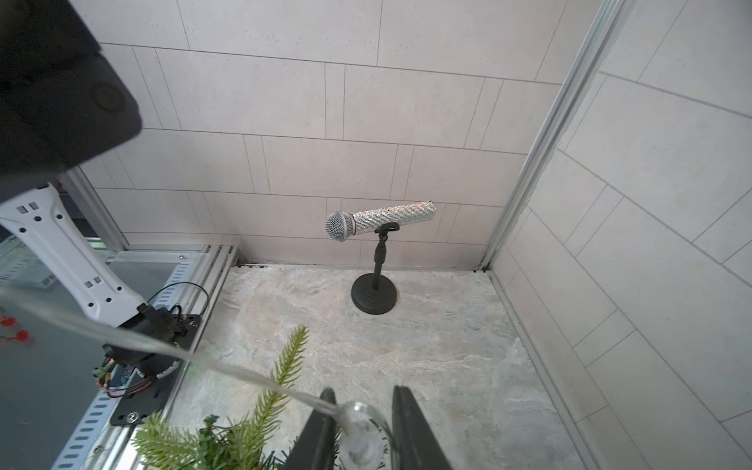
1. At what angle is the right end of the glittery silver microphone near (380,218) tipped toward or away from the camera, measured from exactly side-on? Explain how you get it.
Ends: right (435,208); left (325,229)
Axis, left to right (right, down, forward): [0.88, -0.17, 0.44]
Result: Away by 29 degrees.
